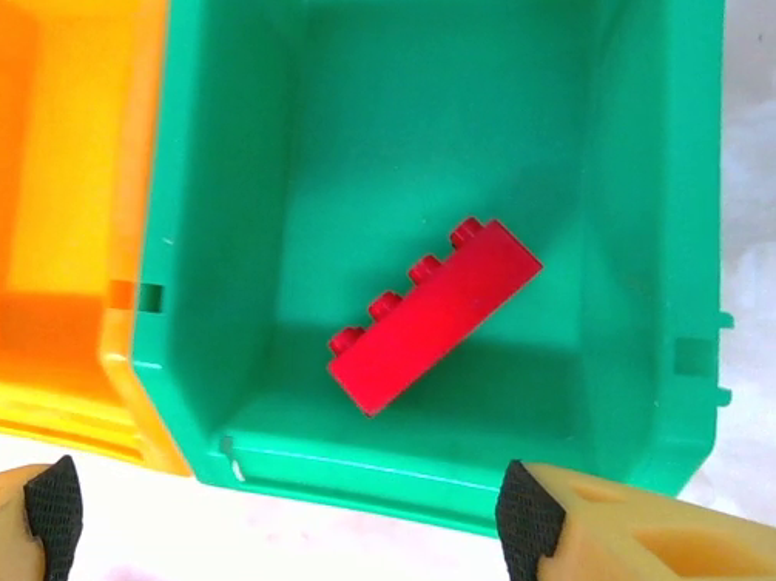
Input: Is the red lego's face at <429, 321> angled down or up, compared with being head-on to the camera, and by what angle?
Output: up by 1 degree
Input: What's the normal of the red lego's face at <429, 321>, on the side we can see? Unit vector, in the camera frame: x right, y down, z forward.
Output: [-0.11, -0.06, -0.99]
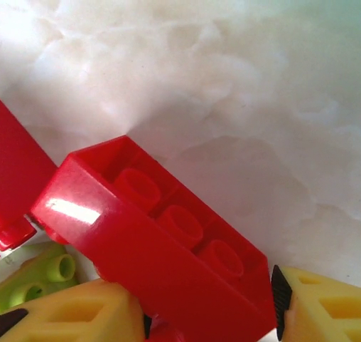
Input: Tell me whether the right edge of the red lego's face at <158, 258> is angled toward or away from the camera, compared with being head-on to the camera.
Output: toward
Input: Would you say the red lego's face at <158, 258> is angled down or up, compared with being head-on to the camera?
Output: down
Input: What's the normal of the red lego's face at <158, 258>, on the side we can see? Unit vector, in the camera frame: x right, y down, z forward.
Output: [-0.13, 0.22, -0.97]
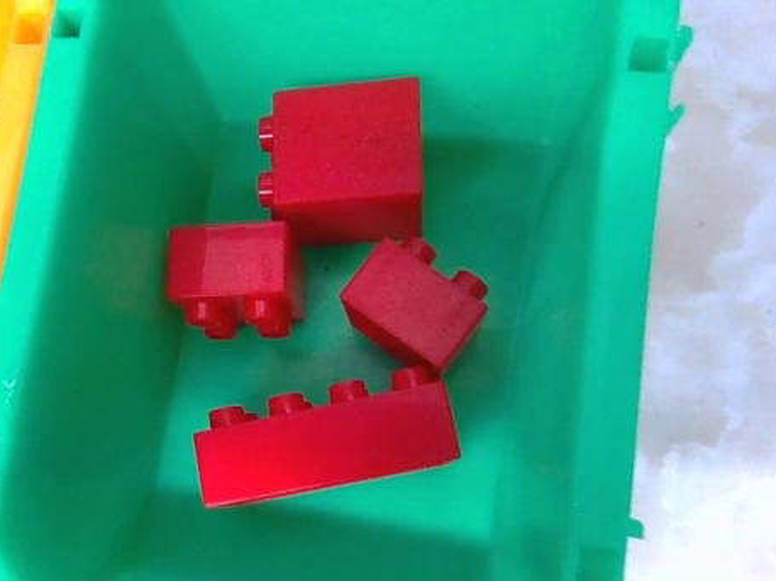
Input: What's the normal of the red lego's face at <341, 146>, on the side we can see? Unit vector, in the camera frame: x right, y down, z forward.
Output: [0.00, -0.26, -0.97]
